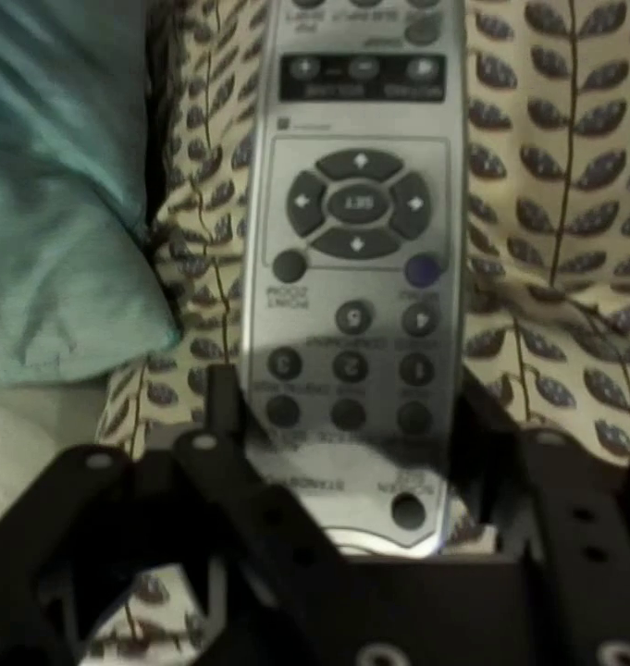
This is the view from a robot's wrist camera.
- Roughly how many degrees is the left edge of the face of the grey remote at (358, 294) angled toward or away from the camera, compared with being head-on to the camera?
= toward by 8°
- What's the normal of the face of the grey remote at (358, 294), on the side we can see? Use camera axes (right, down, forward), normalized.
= x=0.07, y=-0.04, z=-1.00
